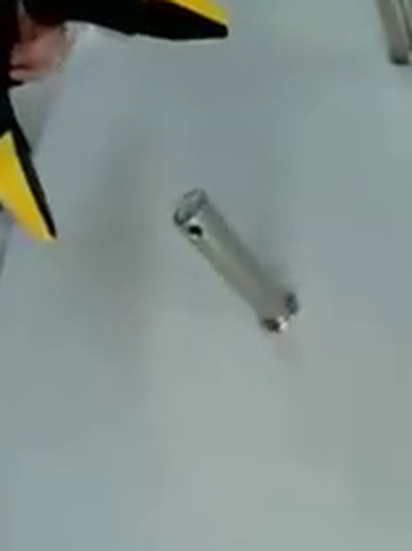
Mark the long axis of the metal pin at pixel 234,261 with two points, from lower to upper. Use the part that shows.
291,321 and 181,199

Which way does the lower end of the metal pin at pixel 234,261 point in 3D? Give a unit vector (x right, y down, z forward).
[0.58, 0.53, 0.62]

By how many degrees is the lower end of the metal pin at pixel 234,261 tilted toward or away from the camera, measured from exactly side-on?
40 degrees away from the camera.

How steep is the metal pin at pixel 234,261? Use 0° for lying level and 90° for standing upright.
88 degrees.

